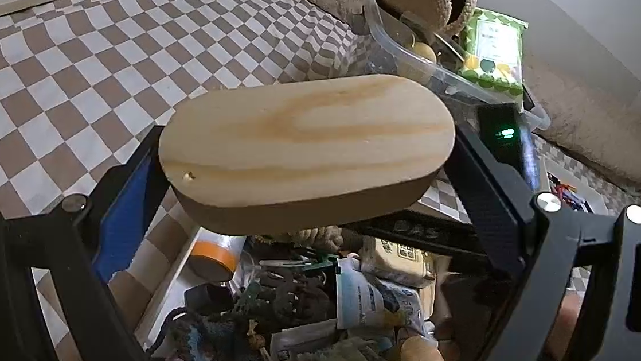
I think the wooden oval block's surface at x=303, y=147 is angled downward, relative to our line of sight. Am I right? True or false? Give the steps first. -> Normal (right, down, forward): [0.06, -0.45, -0.89]
Result: false
